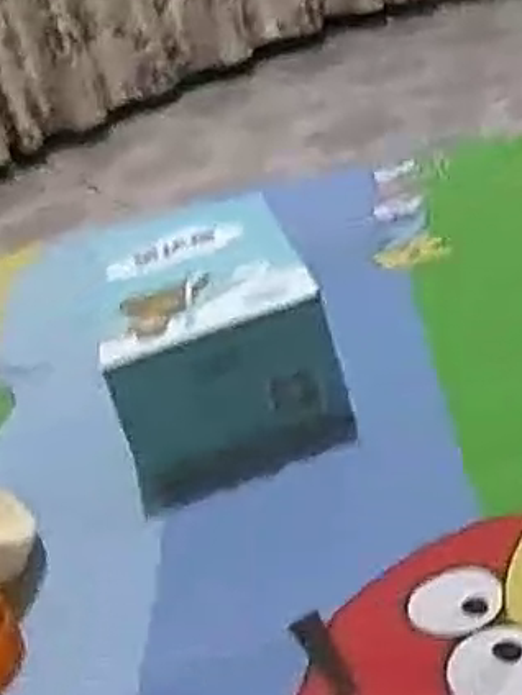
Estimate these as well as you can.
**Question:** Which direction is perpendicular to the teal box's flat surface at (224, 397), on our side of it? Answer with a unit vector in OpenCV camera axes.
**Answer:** x=0.14, y=0.39, z=-0.91

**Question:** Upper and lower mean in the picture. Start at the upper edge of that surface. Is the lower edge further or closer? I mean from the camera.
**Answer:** further

